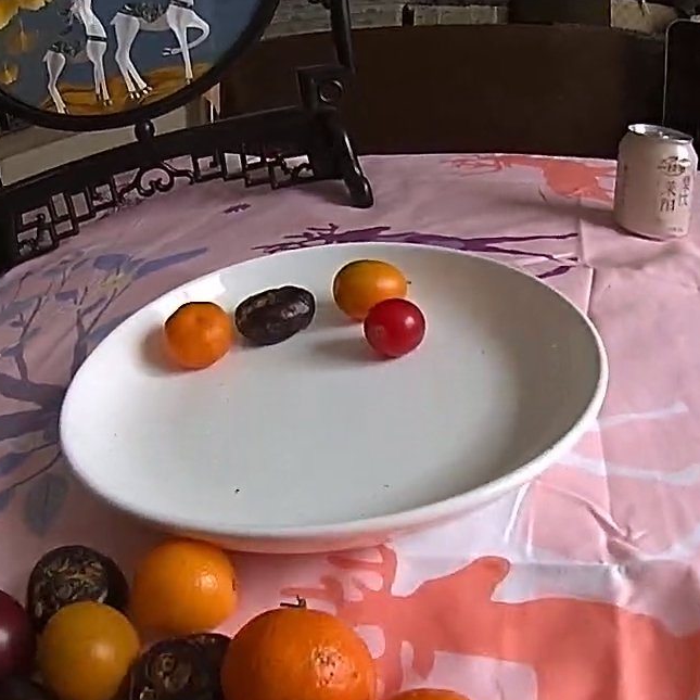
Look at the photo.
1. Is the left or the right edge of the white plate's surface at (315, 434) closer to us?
the right edge
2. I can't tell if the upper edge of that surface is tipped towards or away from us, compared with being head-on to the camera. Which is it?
away from us
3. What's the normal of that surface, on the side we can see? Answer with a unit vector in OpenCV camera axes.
[-0.10, -0.86, -0.50]
